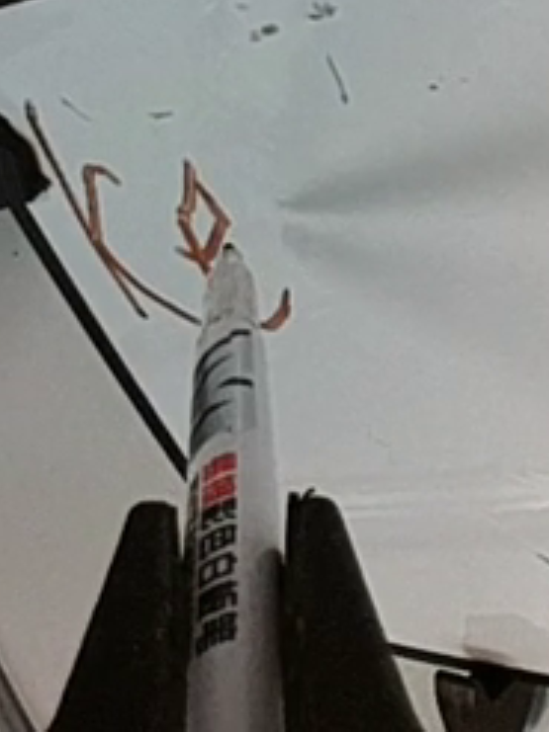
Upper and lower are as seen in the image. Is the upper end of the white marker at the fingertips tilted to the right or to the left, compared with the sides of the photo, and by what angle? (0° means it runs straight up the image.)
to the left by 1°
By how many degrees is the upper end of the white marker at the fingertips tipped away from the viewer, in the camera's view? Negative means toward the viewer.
58
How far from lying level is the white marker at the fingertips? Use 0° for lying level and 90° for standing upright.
31°
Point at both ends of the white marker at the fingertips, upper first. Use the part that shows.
column 231, row 247 and column 240, row 731
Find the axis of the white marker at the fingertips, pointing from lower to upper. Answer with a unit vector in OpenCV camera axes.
x=-0.05, y=-0.49, z=0.87
